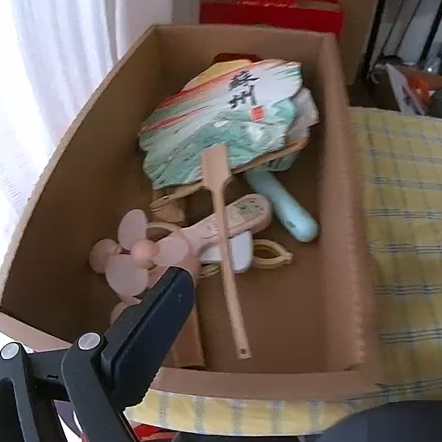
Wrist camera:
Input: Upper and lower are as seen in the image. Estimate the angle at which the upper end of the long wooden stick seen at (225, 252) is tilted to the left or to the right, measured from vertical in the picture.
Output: Left by 8 deg.
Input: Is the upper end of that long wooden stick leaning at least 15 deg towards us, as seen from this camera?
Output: No.
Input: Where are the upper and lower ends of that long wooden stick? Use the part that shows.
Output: (213, 145) and (245, 358)
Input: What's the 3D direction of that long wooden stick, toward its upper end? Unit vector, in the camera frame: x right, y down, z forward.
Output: x=-0.10, y=-0.83, z=0.54
